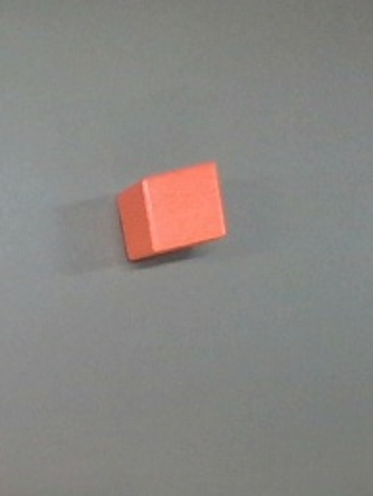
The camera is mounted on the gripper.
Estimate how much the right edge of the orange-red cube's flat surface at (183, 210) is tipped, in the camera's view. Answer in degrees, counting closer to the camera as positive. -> -22
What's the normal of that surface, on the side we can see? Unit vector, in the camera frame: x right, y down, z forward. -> [0.38, -0.10, -0.92]
